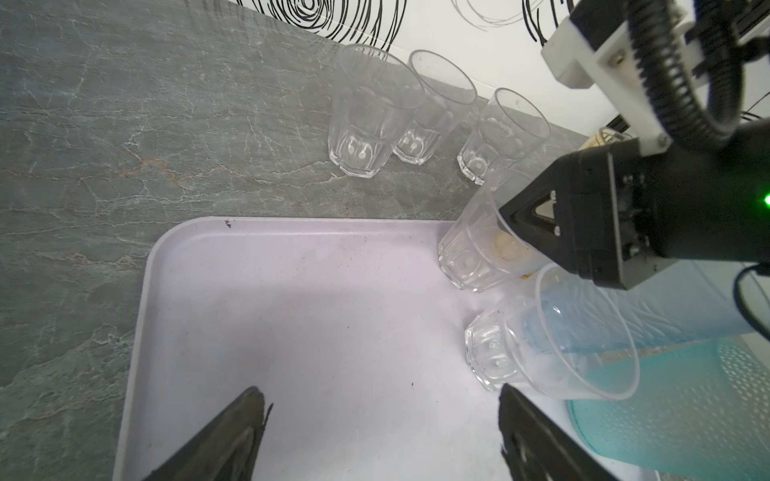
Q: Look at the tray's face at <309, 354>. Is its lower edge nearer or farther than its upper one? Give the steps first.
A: Normal (right, down, forward): (0.38, -0.51, -0.77)
Result: Nearer
